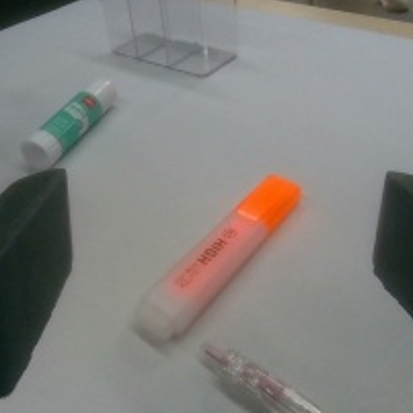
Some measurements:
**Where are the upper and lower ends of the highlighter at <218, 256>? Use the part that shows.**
<291, 181> and <143, 334>

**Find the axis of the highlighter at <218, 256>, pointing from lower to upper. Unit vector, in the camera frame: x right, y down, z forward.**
[0.61, -0.55, 0.56]

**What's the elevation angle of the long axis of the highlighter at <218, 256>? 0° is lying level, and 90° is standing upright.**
1 deg

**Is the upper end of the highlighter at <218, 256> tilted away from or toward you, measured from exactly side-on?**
away

